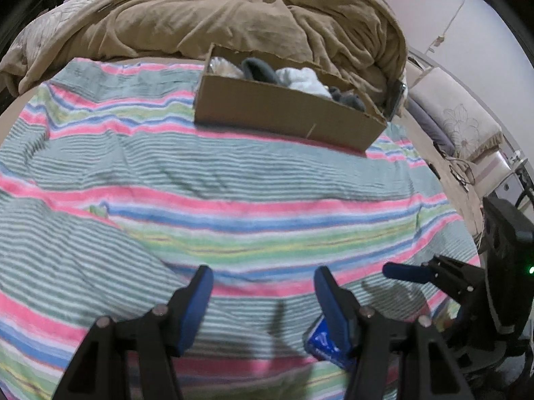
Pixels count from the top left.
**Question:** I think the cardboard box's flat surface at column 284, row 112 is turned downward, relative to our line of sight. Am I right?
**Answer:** yep

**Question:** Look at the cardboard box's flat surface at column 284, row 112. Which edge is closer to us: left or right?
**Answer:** the left edge

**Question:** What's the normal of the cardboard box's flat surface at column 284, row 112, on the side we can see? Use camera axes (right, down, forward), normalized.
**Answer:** (0.10, 0.89, -0.44)

